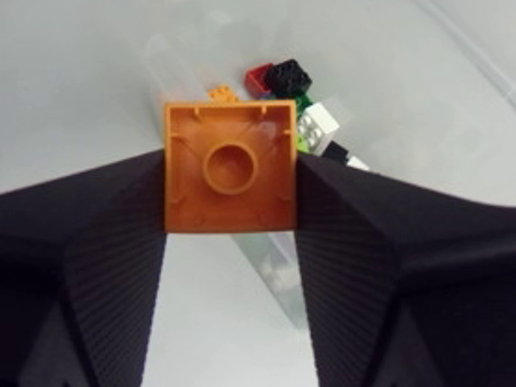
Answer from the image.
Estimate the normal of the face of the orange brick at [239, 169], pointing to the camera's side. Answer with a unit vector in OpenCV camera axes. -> [0.05, 0.09, -0.99]
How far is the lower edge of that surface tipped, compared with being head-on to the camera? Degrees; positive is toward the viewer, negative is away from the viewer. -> -2
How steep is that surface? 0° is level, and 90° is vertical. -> 29 deg
